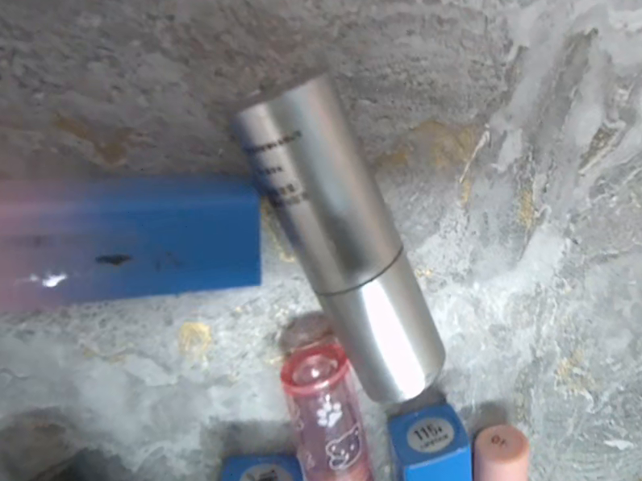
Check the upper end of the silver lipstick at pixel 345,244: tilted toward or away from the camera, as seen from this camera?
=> toward the camera
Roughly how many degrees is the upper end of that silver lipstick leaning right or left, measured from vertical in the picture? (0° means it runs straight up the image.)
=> 25° left
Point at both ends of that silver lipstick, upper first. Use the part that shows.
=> 272,90 and 417,397
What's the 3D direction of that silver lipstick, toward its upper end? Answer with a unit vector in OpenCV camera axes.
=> (-0.44, -0.85, -0.29)
